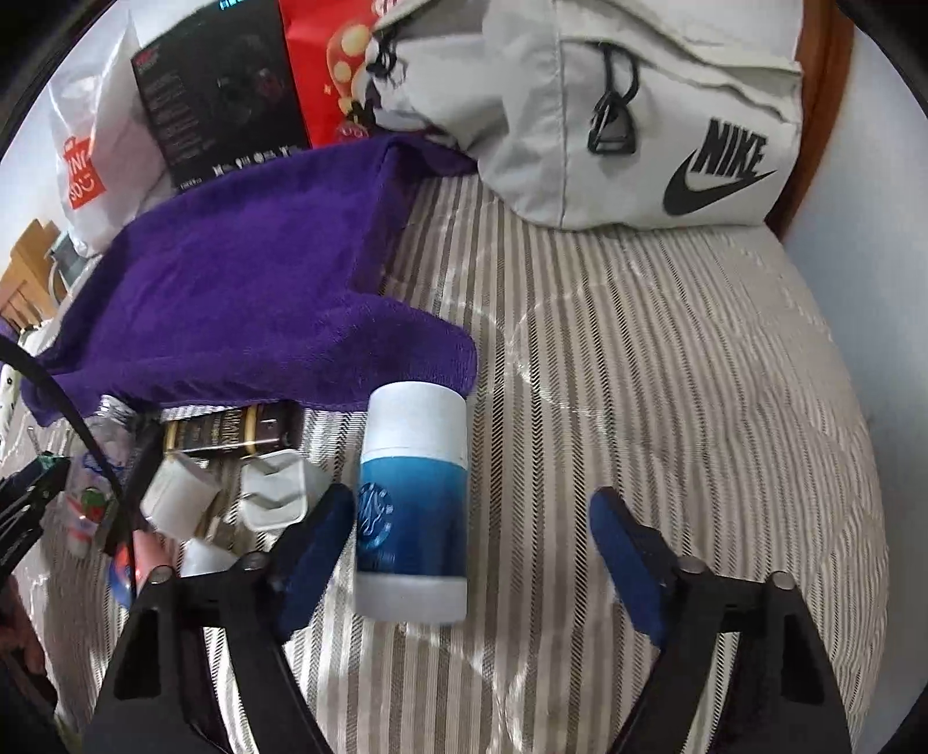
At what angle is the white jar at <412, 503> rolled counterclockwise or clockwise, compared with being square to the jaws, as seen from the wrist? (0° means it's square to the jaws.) 0°
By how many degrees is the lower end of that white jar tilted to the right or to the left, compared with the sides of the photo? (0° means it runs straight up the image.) 2° left
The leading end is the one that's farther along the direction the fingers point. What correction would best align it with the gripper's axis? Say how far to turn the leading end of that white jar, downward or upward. Turn it 48° down
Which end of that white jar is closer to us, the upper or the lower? Lower
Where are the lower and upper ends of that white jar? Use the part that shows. <409, 623> and <419, 382>
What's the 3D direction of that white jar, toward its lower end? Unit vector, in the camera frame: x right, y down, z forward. x=-0.01, y=0.87, z=-0.50
